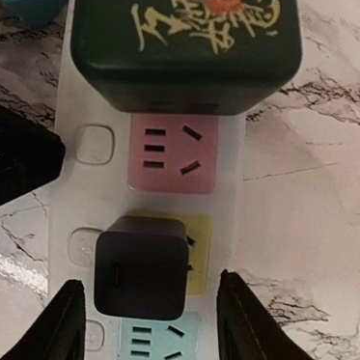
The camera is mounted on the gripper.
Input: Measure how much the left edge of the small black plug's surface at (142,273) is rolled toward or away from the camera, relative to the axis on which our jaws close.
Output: 6° away from the camera.
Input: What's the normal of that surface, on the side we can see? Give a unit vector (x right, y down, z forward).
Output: x=0.00, y=0.02, z=-1.00
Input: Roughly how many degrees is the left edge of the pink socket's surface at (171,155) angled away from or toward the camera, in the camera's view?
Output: 1° toward the camera.
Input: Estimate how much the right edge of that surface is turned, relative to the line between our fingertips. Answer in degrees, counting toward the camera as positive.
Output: 4
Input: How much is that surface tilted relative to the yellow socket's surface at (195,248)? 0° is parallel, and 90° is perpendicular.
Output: 0°.
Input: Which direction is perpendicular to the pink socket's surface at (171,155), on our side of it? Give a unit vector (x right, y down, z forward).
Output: x=0.04, y=0.06, z=-1.00
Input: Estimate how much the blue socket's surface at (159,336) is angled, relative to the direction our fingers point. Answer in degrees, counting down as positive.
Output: -32
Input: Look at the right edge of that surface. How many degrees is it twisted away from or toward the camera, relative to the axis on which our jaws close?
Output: 4° toward the camera.
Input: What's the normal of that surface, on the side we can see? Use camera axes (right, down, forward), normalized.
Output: x=0.04, y=0.06, z=-1.00
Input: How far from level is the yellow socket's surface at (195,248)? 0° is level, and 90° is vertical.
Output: 0°.
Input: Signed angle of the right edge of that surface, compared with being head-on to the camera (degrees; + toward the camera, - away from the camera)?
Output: -5
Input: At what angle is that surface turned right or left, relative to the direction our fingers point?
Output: 5° left.
